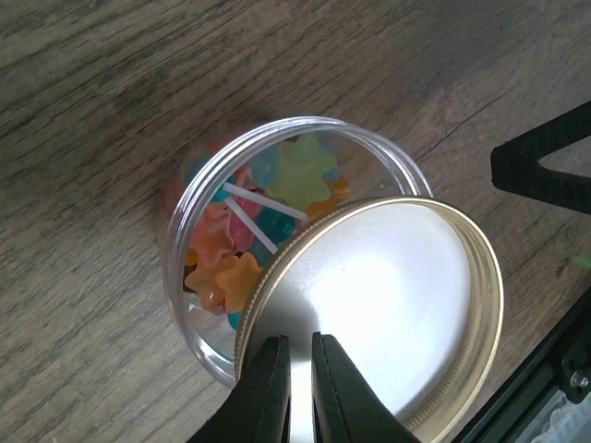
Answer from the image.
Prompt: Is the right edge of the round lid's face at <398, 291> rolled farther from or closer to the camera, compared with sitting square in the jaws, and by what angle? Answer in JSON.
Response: {"direction": "farther", "degrees": 18}

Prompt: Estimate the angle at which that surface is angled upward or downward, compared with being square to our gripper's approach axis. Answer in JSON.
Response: {"direction": "up", "degrees": 9}

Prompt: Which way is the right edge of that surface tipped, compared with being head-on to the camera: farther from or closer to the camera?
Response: Farther

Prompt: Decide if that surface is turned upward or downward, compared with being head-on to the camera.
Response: Down

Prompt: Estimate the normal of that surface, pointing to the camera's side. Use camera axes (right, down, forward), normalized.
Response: [0.30, 0.25, -0.92]

